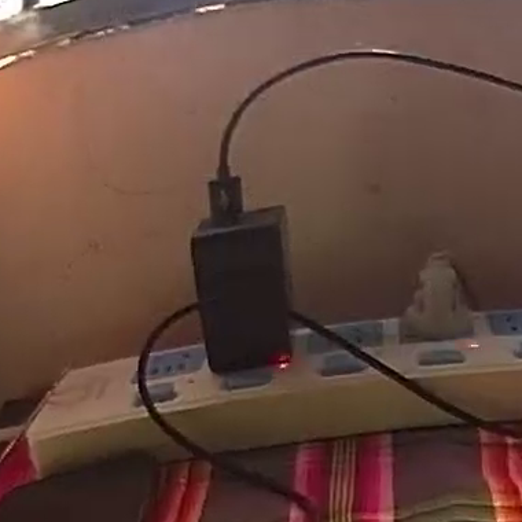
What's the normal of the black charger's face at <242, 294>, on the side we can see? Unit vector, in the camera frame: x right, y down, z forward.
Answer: [0.06, 0.23, -0.97]
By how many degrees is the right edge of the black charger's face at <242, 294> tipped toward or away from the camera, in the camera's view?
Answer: 3° away from the camera
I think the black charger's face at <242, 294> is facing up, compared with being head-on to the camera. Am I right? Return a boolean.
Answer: false
